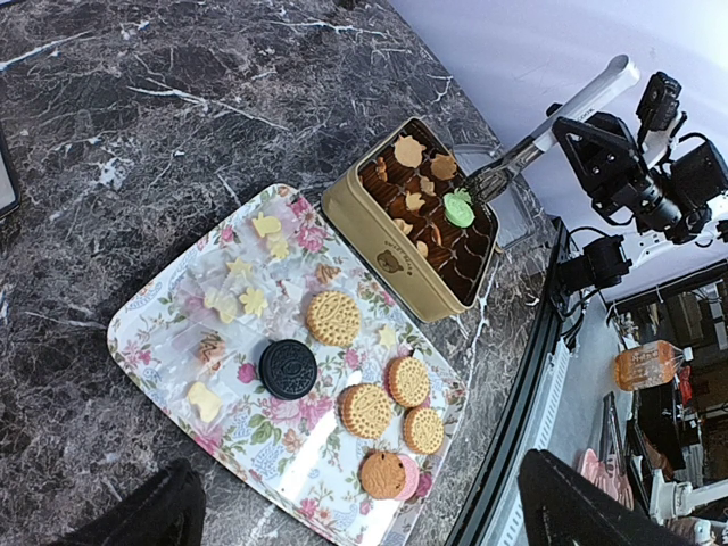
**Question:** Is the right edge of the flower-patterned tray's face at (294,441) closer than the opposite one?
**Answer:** No

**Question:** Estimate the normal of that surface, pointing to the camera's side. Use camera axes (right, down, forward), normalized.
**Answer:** x=0.64, y=-0.31, z=-0.70

